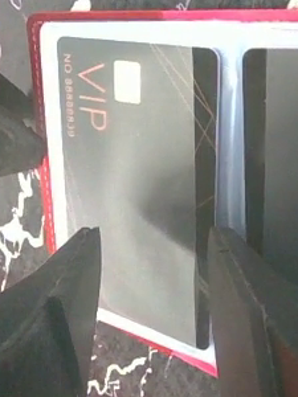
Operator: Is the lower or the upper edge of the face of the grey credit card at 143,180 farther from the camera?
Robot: Lower.
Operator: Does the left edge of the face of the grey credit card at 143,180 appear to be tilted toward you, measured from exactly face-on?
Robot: No.
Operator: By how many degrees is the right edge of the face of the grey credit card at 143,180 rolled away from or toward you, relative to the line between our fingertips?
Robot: Toward by 41°.
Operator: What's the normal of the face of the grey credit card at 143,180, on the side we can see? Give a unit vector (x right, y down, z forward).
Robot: [-0.66, 0.31, -0.68]
